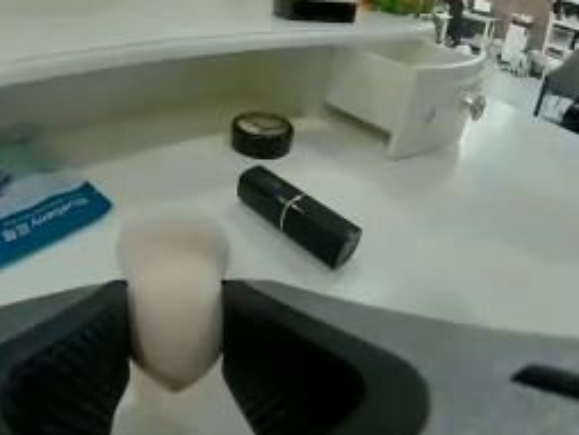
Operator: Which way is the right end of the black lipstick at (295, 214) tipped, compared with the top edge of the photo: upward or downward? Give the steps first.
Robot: Ends: right (353, 254); left (240, 176)
Result: down
